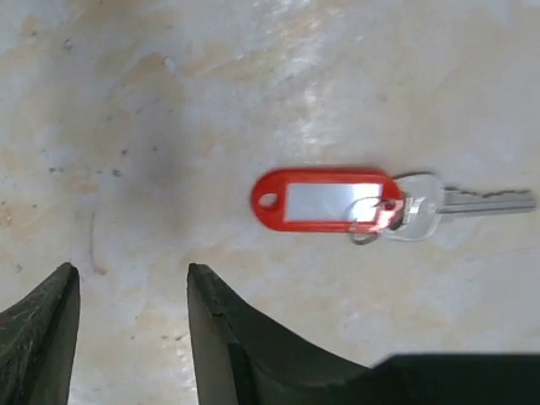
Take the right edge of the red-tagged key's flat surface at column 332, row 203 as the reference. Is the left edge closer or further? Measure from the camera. closer
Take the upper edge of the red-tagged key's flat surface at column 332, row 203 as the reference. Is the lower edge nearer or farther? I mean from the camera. farther
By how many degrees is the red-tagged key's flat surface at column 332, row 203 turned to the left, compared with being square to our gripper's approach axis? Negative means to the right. 3
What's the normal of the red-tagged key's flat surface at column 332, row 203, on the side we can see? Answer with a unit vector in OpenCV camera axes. x=0.17, y=0.48, z=-0.86
